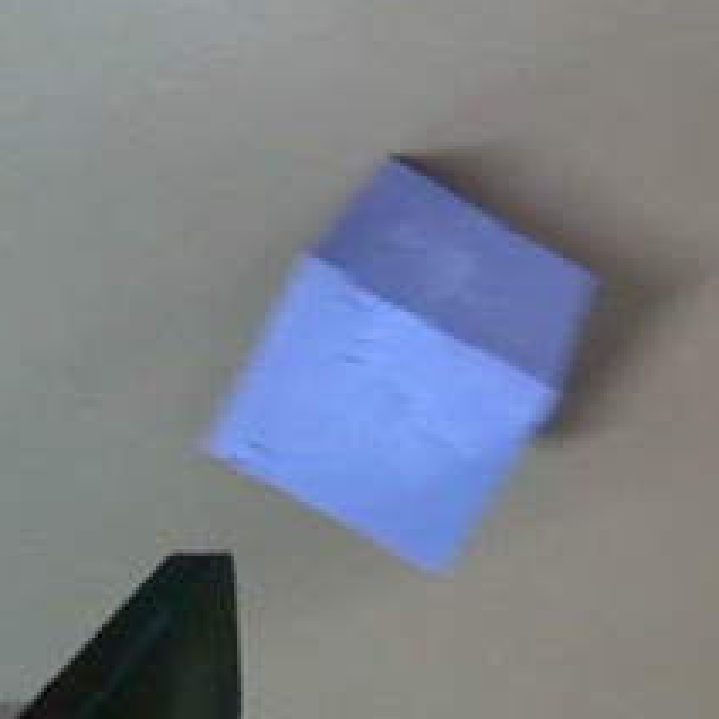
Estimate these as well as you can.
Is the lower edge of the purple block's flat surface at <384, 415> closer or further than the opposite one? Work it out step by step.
Normal (right, down, forward): x=-0.29, y=0.46, z=-0.84
Result: Further.
